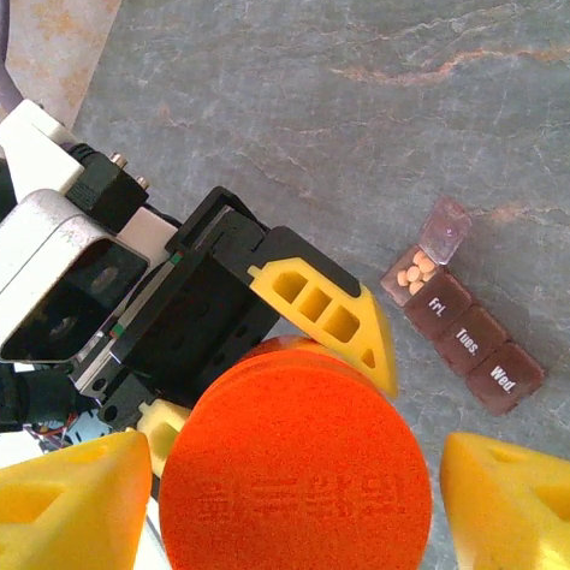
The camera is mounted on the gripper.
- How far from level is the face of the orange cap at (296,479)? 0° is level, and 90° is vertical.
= 39°
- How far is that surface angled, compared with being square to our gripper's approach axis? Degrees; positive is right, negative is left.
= 3
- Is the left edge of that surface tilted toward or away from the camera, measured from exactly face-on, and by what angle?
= 3° toward the camera
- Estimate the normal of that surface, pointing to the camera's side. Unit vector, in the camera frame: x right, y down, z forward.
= x=0.03, y=-0.08, z=-1.00
